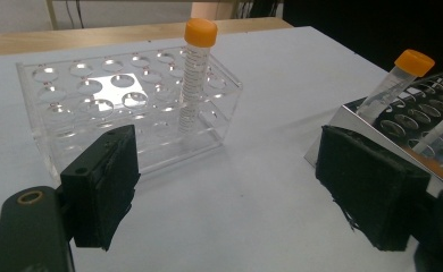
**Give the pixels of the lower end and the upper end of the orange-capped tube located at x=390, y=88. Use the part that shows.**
x=362, y=117 and x=423, y=54

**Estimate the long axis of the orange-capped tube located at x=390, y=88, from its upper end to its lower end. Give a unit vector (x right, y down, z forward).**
[-0.27, 0.66, 0.70]

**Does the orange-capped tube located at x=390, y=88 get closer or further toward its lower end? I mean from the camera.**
further

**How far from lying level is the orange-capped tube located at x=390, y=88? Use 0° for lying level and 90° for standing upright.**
87°

